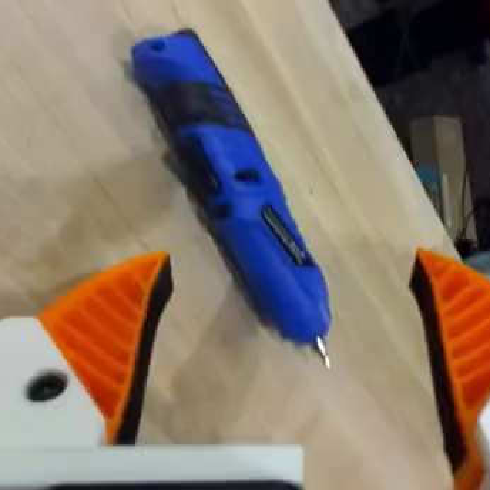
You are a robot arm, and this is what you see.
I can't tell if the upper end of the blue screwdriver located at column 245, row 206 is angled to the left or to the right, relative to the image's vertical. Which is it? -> to the left
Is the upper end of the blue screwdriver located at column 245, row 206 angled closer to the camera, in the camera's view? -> yep
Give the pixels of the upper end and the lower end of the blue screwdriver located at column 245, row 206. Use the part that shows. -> column 154, row 34 and column 330, row 365
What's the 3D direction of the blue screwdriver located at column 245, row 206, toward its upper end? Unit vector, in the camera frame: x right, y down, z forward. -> x=-0.45, y=-0.82, z=-0.35
